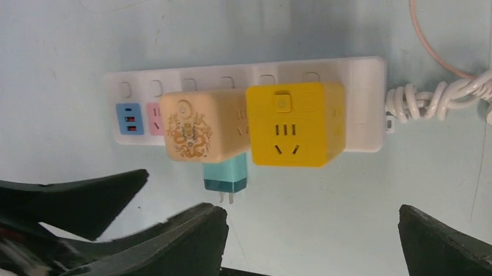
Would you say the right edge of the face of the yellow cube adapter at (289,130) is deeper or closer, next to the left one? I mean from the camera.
Closer.
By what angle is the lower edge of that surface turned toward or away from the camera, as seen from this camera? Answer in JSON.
{"direction": "away", "degrees": 8}
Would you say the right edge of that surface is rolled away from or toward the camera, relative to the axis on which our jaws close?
Toward.
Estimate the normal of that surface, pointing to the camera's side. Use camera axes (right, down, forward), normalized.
(-0.49, 0.15, -0.86)
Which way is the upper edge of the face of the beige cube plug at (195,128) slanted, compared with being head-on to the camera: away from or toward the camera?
Toward.
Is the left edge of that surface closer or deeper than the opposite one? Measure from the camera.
Deeper.
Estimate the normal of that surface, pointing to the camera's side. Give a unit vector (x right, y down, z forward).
(-0.50, 0.18, -0.85)
